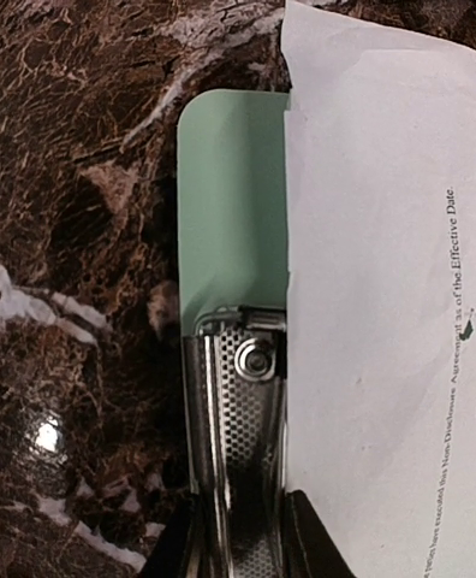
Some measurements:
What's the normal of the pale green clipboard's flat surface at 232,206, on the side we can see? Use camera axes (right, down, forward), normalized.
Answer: x=0.11, y=-0.04, z=-0.99
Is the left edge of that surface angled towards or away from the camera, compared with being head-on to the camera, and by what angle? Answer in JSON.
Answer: {"direction": "towards", "degrees": 6}
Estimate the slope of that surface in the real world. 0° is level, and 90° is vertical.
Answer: 6 degrees
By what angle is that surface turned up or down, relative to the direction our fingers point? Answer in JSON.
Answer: {"direction": "up", "degrees": 26}
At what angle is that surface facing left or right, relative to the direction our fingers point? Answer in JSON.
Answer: {"direction": "right", "degrees": 8}
